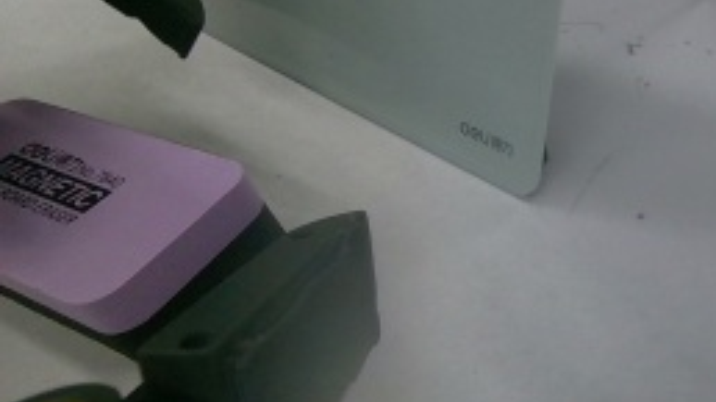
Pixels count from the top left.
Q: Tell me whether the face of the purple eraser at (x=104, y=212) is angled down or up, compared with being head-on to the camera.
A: Up.
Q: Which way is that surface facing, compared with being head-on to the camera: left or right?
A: Left.
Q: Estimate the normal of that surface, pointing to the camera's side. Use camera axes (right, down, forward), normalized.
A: [-0.34, -0.69, -0.64]
